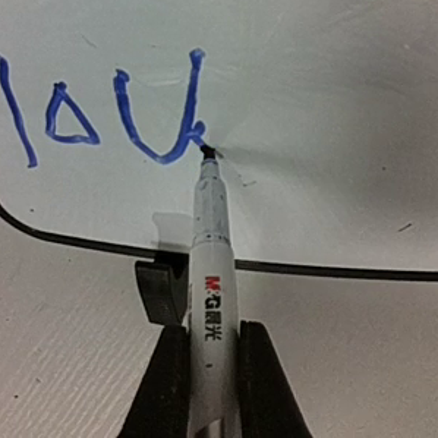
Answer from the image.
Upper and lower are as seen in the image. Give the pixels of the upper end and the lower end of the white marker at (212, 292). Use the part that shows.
(210, 147) and (215, 437)
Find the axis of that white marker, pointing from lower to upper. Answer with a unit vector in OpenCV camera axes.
x=-0.02, y=-0.70, z=0.72
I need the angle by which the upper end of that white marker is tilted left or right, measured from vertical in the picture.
1 degree left.
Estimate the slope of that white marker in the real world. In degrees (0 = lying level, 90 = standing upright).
32 degrees.
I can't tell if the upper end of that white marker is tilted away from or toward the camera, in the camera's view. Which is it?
Away.
